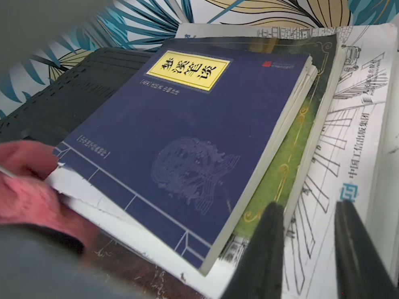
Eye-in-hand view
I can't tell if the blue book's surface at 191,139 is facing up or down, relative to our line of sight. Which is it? Up.
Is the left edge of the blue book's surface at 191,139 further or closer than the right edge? Further.
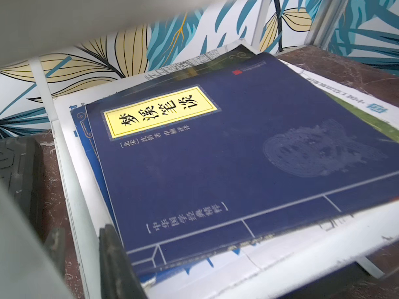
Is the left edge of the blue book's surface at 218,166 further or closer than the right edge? Closer.
